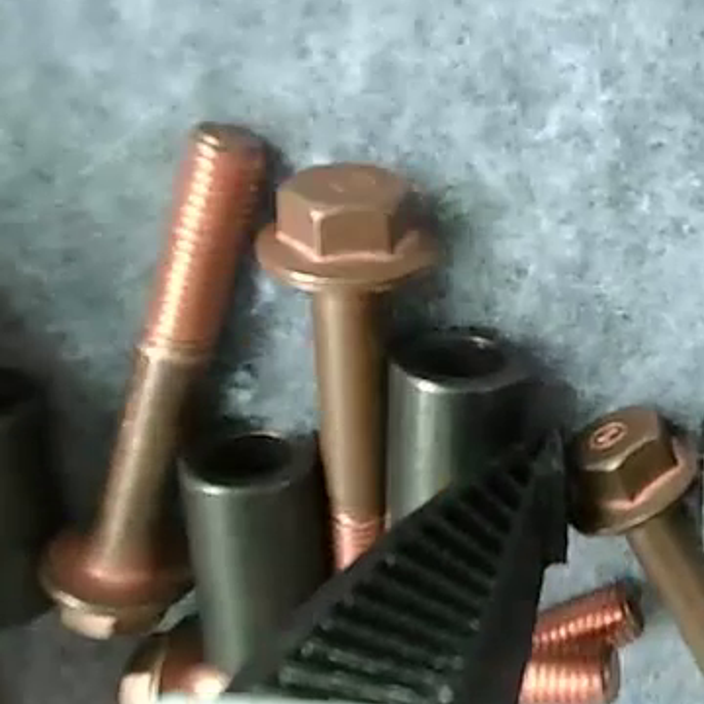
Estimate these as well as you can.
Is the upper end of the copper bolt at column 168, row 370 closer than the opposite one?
Yes

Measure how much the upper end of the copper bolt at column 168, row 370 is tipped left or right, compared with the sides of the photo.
Right by 16°

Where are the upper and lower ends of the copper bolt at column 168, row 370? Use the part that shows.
column 238, row 127 and column 93, row 635

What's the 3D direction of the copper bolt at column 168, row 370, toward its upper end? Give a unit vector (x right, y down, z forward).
[0.29, -0.85, -0.44]

